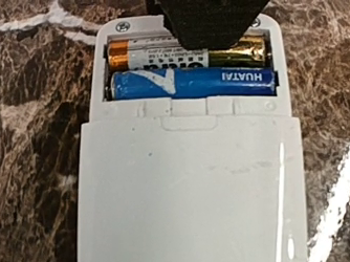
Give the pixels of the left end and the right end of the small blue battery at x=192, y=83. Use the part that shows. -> x=110, y=88 and x=275, y=82
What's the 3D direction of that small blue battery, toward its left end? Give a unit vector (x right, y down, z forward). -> x=-1.00, y=0.04, z=0.07
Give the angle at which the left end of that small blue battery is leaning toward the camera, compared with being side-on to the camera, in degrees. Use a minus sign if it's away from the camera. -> -1
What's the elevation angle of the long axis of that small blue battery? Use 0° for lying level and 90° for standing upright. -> 0 deg.
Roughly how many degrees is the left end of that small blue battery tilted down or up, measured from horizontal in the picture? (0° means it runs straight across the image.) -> Down by 2 deg.
